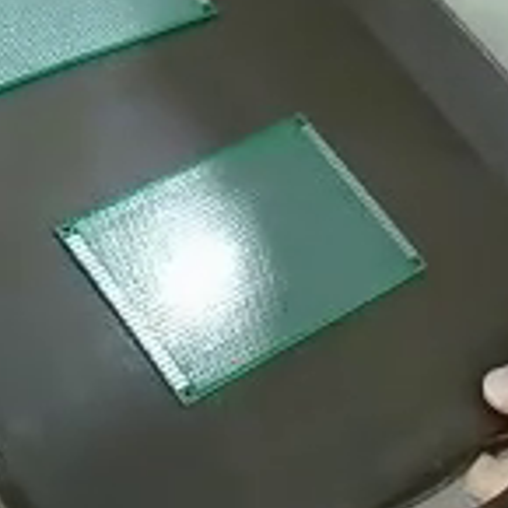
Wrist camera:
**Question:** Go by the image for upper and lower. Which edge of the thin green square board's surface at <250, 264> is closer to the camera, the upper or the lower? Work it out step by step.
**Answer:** Normal (right, down, forward): [0.28, -0.51, -0.81]
Result: the lower edge

